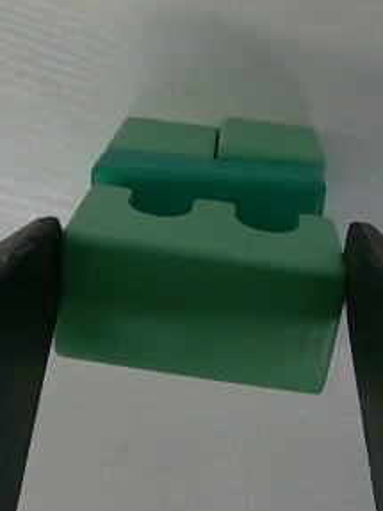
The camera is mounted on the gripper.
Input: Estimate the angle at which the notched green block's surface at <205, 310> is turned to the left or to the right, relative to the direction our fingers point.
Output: 2° left
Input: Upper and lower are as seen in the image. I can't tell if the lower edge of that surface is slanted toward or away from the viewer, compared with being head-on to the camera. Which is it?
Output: away
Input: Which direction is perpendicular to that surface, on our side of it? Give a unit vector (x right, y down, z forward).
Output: [-0.08, 0.40, -0.91]
